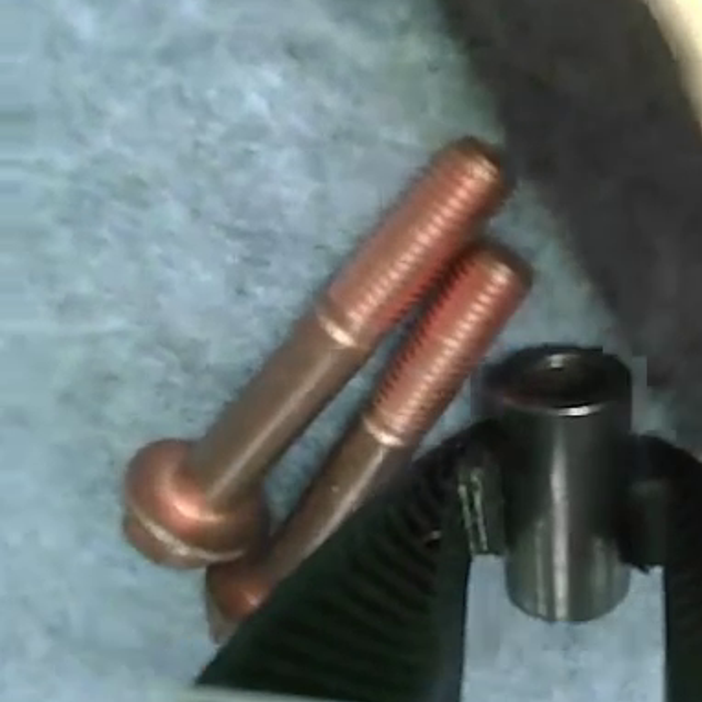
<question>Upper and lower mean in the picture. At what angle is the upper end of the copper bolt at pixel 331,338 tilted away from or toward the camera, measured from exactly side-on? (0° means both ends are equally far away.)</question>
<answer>toward the camera by 34 degrees</answer>
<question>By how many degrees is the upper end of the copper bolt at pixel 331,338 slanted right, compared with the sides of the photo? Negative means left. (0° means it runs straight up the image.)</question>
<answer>40</answer>
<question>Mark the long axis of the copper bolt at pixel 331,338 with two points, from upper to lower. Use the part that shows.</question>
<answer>488,148 and 149,558</answer>
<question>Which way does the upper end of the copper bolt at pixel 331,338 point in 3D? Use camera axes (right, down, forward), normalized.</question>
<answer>(0.54, -0.67, -0.51)</answer>
